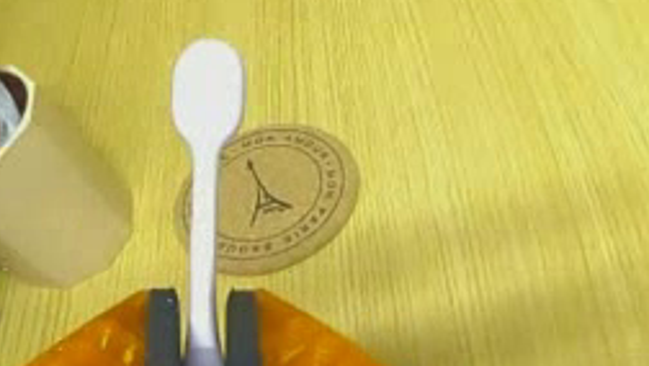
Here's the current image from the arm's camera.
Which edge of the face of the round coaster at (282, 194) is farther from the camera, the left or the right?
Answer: The left edge
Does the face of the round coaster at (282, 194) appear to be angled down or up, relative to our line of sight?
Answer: Up
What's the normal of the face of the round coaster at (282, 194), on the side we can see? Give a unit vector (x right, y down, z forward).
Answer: x=-0.29, y=-0.54, z=-0.79
